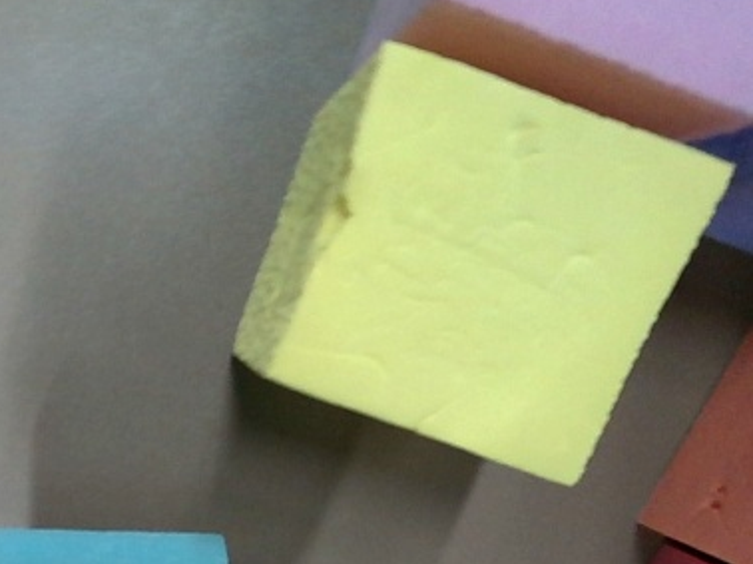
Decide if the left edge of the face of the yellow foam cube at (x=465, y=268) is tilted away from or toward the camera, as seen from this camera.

toward

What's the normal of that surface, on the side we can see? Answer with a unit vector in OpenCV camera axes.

x=0.26, y=-0.01, z=-0.96

